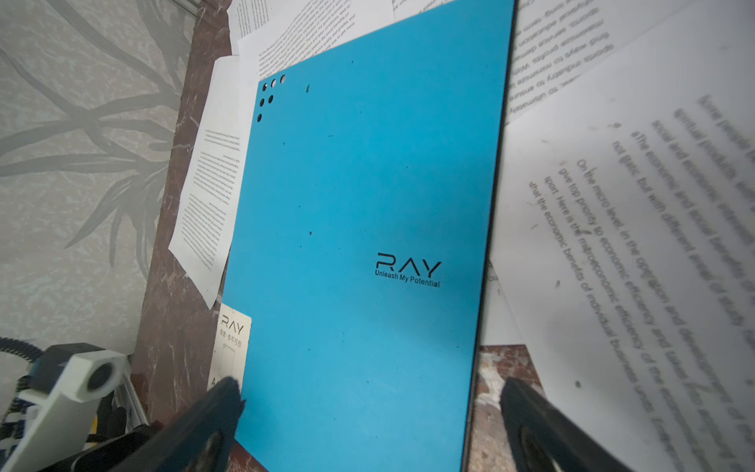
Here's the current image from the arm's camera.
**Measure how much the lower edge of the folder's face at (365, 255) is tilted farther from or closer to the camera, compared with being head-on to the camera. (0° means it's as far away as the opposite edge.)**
6° closer to the camera

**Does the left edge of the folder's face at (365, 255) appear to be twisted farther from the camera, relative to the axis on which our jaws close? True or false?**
True

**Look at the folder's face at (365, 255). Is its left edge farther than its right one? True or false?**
True

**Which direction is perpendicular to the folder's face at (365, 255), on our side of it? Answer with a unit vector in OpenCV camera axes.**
[-0.52, -0.14, -0.84]

